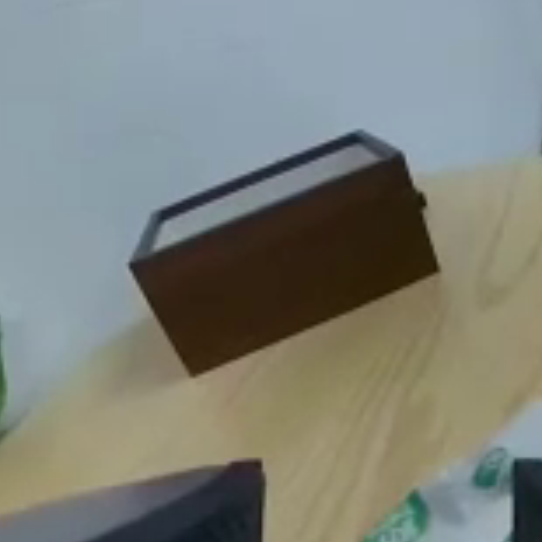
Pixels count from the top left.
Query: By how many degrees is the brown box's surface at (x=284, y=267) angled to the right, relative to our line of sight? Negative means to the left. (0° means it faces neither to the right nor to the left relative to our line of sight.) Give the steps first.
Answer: Normal (right, down, forward): (0.07, 0.35, -0.93)
Result: 6
